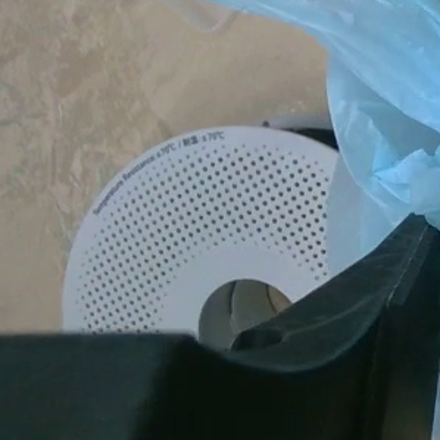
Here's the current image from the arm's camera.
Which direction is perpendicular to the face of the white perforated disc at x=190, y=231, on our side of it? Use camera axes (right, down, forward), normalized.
(-0.54, 0.23, -0.81)
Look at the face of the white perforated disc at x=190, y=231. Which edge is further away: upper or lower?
lower
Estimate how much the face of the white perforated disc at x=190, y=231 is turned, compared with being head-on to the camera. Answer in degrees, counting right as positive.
-36
